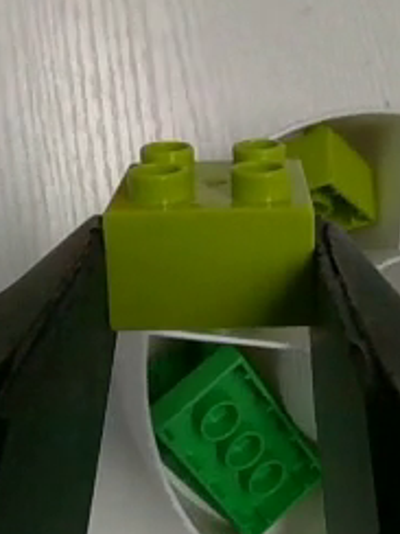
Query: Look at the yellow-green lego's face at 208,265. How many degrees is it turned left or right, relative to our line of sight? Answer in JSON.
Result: {"direction": "left", "degrees": 2}
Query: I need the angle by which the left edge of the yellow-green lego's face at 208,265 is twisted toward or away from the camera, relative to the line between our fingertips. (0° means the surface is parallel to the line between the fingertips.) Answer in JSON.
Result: {"direction": "toward", "degrees": 1}
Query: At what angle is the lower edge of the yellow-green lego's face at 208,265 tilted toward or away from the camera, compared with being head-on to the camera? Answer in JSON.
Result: {"direction": "away", "degrees": 19}
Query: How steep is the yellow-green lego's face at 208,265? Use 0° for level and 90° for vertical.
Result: 24°
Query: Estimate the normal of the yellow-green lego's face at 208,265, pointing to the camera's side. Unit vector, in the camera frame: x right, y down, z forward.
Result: x=-0.05, y=0.32, z=-0.95
